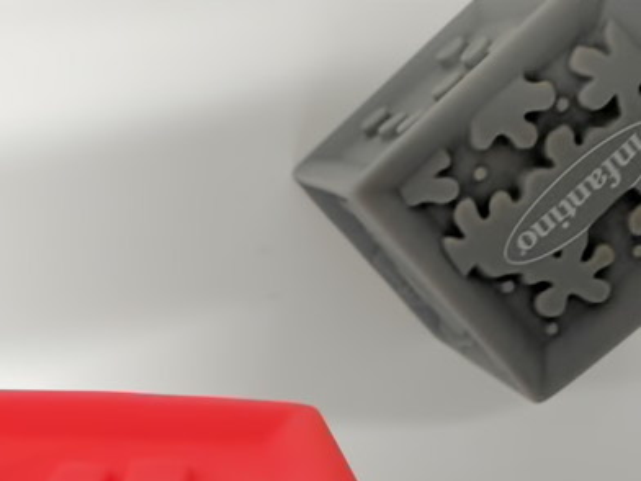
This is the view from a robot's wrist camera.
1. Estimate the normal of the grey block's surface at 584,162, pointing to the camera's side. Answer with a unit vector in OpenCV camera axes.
x=0.19, y=0.08, z=-0.98
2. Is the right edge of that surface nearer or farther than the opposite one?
Farther.
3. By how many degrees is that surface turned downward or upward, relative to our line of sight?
Downward by 1°.
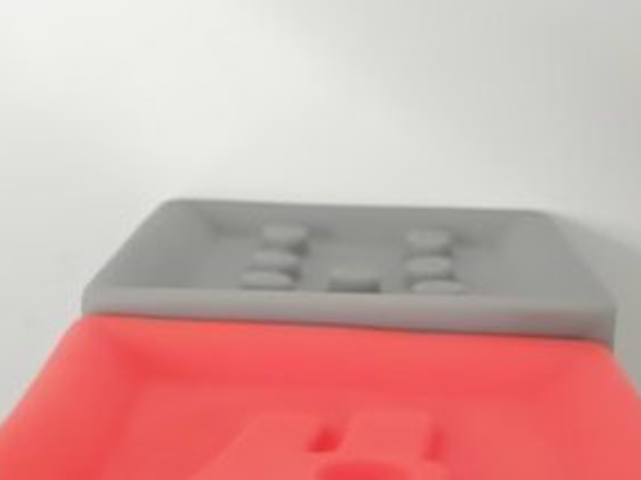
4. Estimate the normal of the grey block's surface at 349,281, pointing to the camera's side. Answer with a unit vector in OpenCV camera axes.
x=0.04, y=-0.98, z=-0.21
